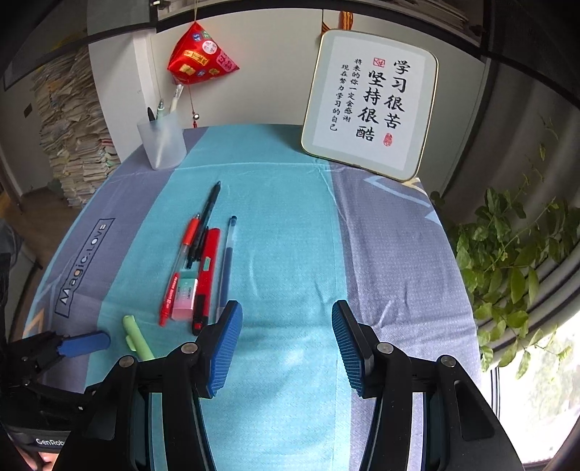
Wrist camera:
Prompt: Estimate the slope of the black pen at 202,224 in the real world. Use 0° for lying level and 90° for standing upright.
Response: 1°

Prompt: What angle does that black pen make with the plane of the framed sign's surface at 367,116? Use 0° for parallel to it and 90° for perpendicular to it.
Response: 57°

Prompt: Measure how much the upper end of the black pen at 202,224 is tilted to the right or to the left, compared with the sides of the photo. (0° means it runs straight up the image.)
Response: right by 20°

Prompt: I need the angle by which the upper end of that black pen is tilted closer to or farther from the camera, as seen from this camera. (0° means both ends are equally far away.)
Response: farther by 42°

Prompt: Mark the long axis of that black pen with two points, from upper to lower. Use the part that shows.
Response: 219,181 and 187,268

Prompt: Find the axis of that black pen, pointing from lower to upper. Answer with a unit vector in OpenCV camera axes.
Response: (0.01, -0.75, 0.66)

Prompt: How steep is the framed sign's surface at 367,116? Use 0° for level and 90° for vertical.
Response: 65°

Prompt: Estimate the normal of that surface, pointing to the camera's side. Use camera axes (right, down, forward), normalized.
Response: (-0.35, 0.34, -0.87)

